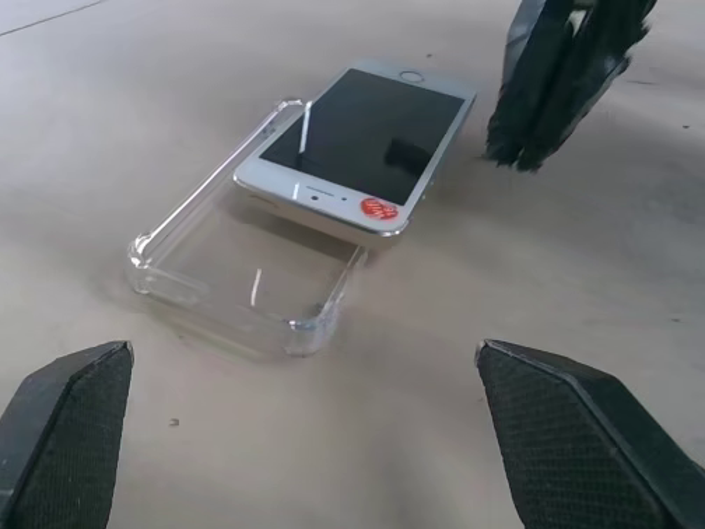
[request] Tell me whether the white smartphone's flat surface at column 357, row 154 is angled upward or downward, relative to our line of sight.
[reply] Up
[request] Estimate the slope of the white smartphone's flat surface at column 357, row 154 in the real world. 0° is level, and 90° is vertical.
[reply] 2 degrees
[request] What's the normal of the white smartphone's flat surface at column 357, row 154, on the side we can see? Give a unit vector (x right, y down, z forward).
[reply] (0.19, -0.75, -0.64)
